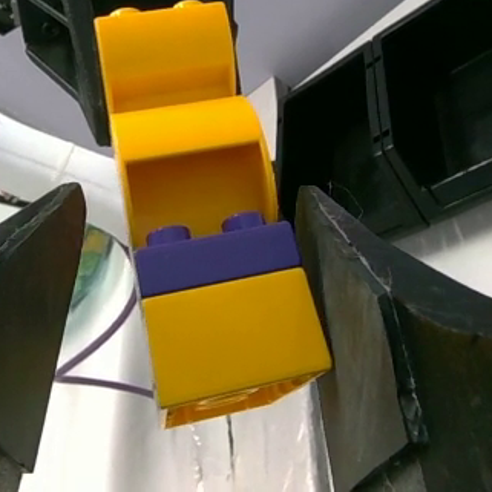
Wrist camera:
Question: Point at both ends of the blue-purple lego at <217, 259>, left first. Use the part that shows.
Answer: <137, 276> and <296, 242>

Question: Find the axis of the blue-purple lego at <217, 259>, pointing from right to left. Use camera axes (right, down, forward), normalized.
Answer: [-0.97, 0.21, -0.13]

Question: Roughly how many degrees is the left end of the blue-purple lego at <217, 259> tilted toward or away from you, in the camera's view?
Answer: toward me by 5°

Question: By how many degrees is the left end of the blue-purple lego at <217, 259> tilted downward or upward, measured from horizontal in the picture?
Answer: downward by 12°

